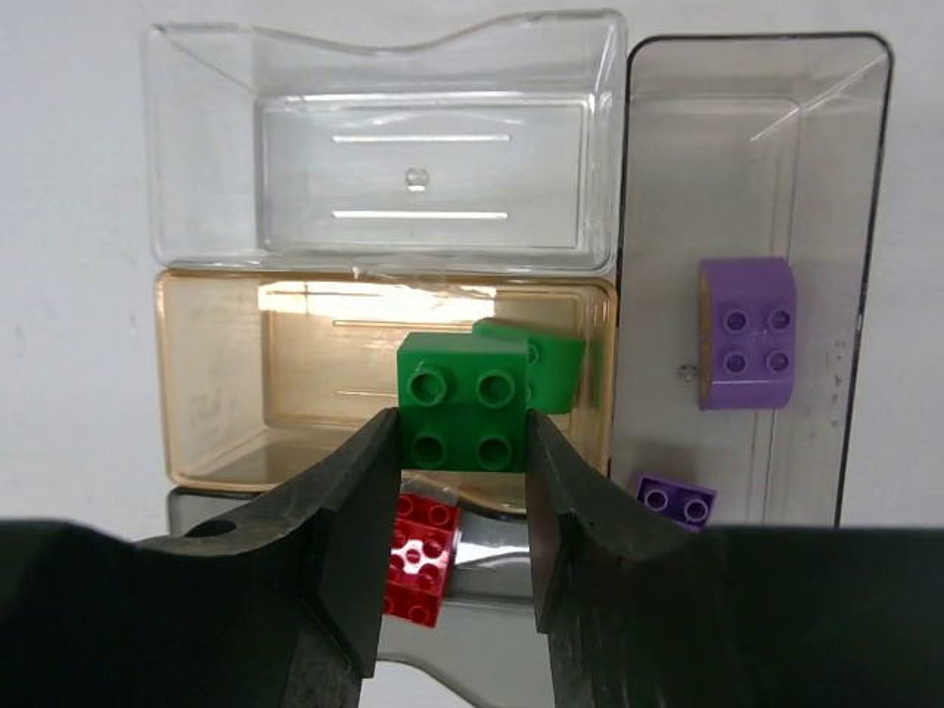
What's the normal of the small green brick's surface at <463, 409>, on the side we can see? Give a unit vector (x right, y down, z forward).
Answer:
[-0.02, 0.16, -0.99]
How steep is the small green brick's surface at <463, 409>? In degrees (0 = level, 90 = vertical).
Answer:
8 deg
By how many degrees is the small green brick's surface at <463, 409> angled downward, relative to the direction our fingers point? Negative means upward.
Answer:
-41
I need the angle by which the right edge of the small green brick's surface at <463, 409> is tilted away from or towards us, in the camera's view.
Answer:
2 deg towards us
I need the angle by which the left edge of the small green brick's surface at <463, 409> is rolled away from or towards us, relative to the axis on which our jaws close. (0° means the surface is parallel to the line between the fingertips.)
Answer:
1 deg towards us
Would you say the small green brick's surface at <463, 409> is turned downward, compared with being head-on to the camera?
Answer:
yes
